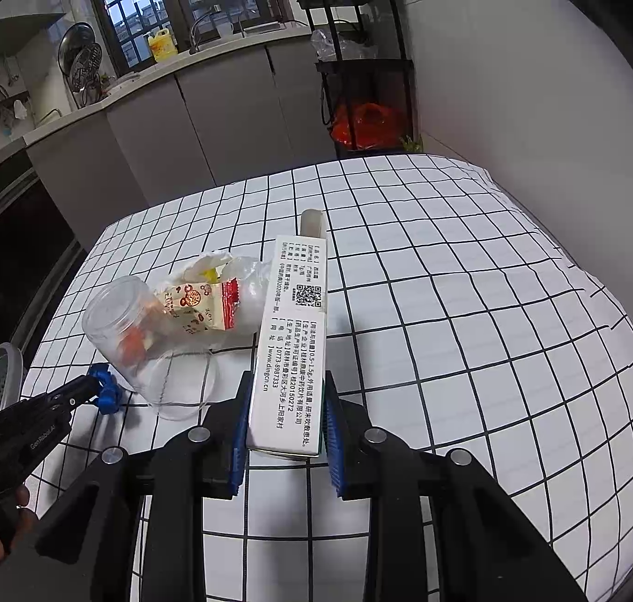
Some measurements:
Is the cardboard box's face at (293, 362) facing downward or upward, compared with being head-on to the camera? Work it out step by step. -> Normal (right, down, forward): [0.12, -0.53, -0.84]
Result: up
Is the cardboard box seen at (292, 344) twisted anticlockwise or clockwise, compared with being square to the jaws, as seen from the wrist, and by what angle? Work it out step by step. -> Ends: upper (302, 233); lower (282, 455)
Axis, lower to upper (right, down, forward): [0.04, -0.85, 0.53]
Fingers: [-0.11, -0.20, 0.97]
Result: 7° clockwise
